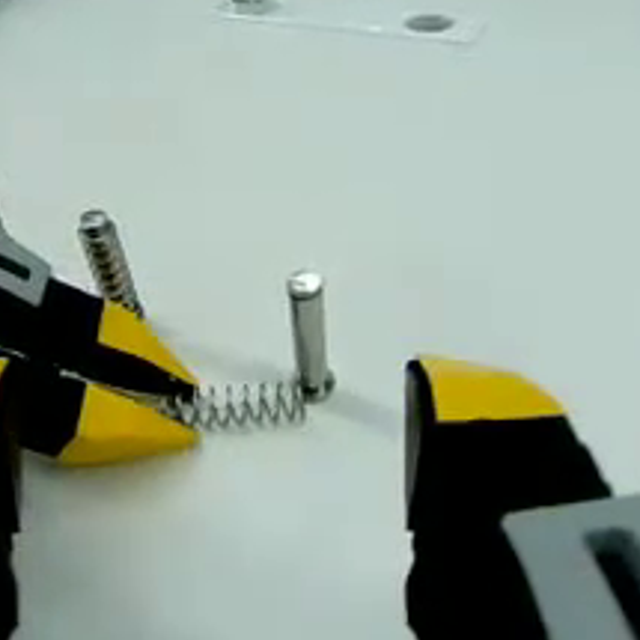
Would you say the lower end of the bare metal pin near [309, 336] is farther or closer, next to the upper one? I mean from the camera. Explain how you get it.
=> Ends: lower [315, 400]; upper [303, 271]
Axis, upper to lower (right, down, forward): (0.06, 0.68, 0.73)
Result: Farther.
